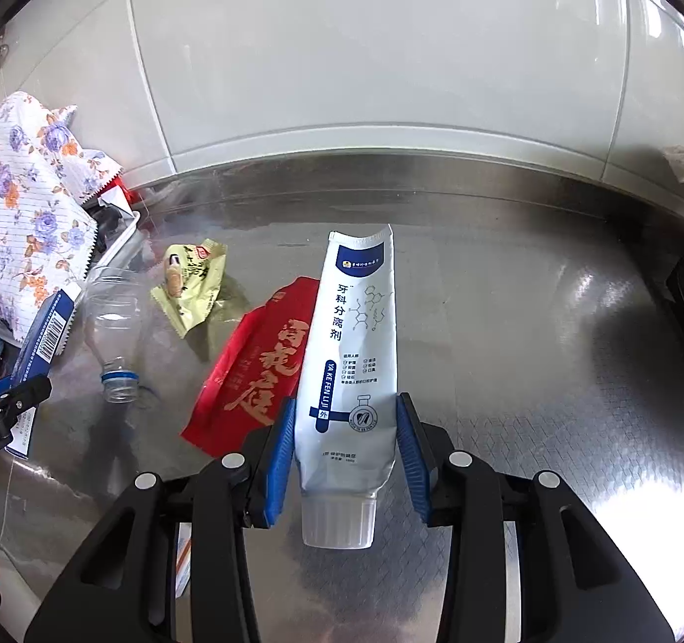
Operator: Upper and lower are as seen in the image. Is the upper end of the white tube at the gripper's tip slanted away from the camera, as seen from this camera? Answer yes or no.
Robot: Yes.
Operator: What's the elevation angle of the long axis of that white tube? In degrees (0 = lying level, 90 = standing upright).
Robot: 1 deg.
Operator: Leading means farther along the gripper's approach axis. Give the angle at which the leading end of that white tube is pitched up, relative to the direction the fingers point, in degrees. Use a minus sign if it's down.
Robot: 36
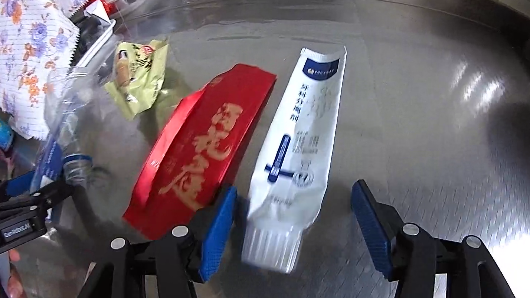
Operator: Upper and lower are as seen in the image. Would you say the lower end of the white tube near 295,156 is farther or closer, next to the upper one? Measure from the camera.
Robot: Closer.
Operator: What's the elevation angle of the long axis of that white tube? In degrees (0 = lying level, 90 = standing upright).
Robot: 2 deg.
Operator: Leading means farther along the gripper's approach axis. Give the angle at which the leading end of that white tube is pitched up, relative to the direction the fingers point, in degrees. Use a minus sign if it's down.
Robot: 39
